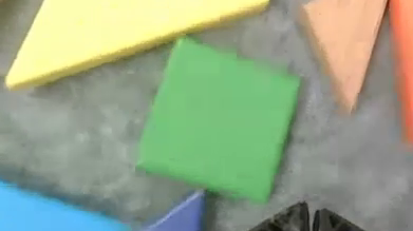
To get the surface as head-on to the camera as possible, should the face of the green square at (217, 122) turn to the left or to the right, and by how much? turn it 4° to the left
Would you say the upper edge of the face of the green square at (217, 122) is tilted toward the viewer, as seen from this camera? nope
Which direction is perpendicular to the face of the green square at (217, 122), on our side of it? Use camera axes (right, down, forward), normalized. [0.05, -0.16, -0.99]
